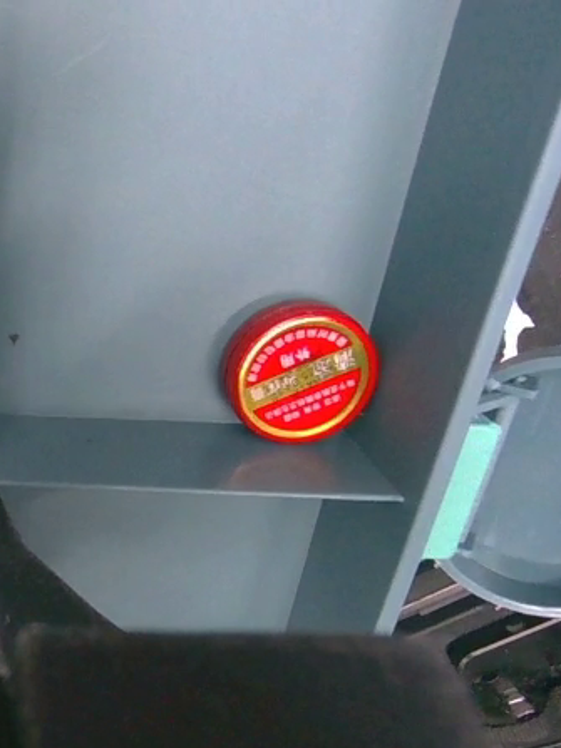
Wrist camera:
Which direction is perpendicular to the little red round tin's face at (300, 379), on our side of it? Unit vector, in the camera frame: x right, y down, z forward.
x=0.31, y=0.32, z=-0.90
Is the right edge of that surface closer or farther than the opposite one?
farther
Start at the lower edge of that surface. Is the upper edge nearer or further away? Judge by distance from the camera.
nearer
